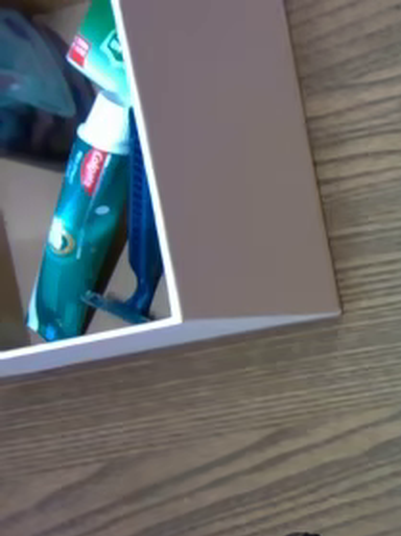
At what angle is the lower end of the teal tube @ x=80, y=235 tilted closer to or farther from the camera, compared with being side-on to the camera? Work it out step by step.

Ends: lower x=50, y=341; upper x=109, y=131
Axis, upper to lower (right, down, forward): (-0.28, 0.80, 0.53)
Result: 32° farther

